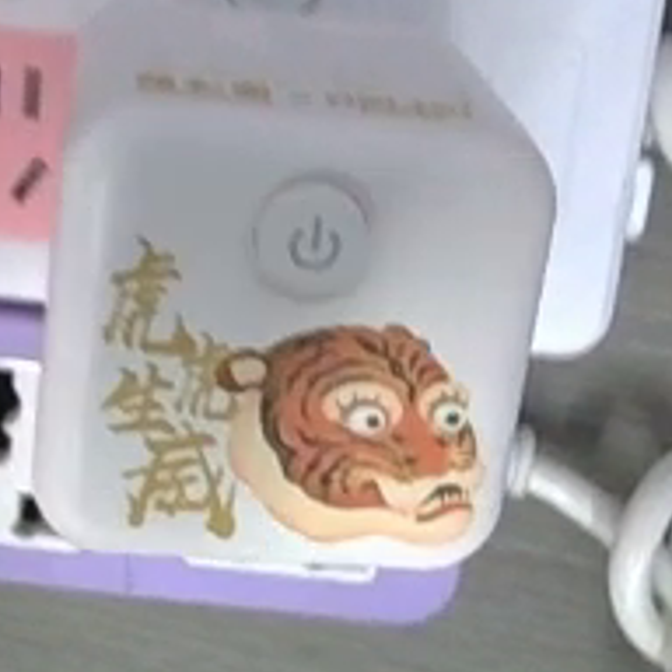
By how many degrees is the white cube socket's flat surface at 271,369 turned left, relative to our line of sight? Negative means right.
-3
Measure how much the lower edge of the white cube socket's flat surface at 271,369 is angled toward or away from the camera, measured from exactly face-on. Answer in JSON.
{"direction": "away", "degrees": 23}
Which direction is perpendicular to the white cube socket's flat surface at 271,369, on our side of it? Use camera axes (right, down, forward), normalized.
[0.08, 0.36, -0.93]
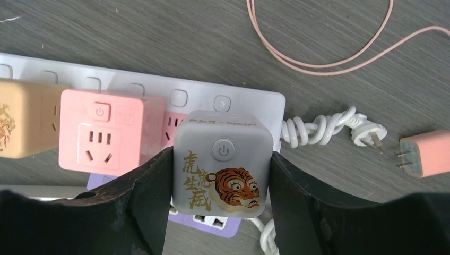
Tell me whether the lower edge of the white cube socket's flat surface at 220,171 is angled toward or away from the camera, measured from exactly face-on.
away
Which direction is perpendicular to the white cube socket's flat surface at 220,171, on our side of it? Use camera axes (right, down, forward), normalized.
[-0.02, 0.14, -0.99]
